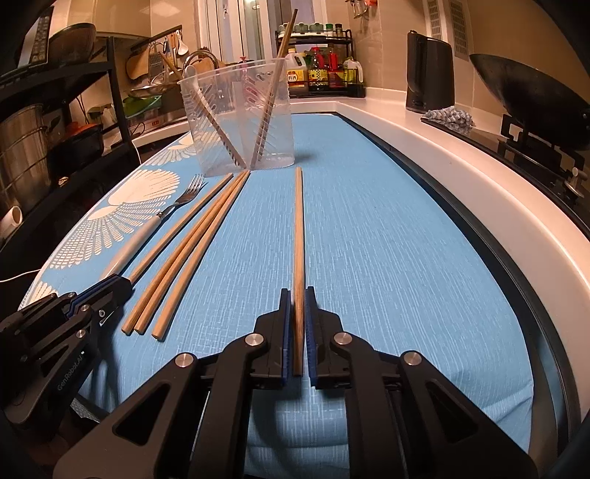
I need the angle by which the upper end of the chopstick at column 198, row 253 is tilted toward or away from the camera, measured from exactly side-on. 48 degrees away from the camera
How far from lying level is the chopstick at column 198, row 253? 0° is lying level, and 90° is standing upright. 1 degree
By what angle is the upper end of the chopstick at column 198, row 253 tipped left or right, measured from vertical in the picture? 29 degrees right
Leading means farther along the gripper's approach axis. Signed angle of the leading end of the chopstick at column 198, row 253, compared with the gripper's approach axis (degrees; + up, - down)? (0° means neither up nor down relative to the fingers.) 24
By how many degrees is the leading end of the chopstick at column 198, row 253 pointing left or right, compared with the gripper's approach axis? 6 degrees right
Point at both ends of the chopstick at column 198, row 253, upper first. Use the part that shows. column 250, row 172 and column 156, row 338
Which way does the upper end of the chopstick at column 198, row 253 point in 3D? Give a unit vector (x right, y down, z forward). (0.09, -0.62, 0.78)
